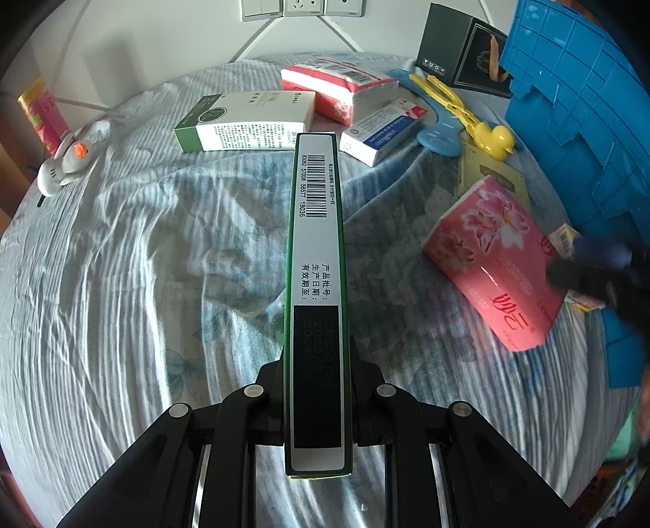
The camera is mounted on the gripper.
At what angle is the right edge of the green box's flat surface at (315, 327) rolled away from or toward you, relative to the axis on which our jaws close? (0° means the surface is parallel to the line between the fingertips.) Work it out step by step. Normal (right, down, forward): (0.03, -0.43, -0.90)
Line between the fingertips: (1.00, 0.01, 0.03)
Result: 0 degrees.
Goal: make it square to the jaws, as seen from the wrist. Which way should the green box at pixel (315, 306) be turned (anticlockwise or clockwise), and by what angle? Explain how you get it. Ends: upper (319, 132); lower (314, 478)
Axis, lower to upper (right, down, forward): (0.00, -0.90, 0.43)
Fingers: (-0.03, -0.21, 0.98)
Result: Turn it anticlockwise by 1 degree.
